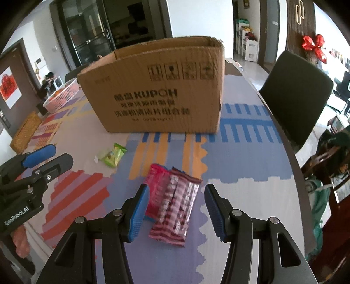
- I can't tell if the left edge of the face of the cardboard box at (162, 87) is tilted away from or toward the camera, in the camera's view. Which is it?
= Away from the camera.
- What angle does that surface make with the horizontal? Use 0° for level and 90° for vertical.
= 89 deg.
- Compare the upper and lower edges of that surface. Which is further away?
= The lower edge.
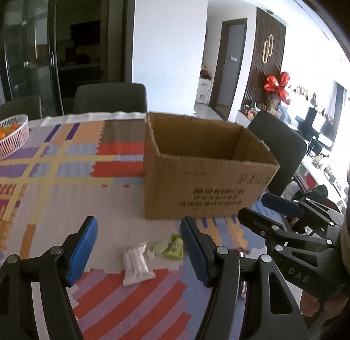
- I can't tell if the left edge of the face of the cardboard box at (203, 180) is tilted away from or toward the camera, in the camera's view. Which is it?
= Toward the camera.
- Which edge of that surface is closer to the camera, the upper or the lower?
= The upper edge.
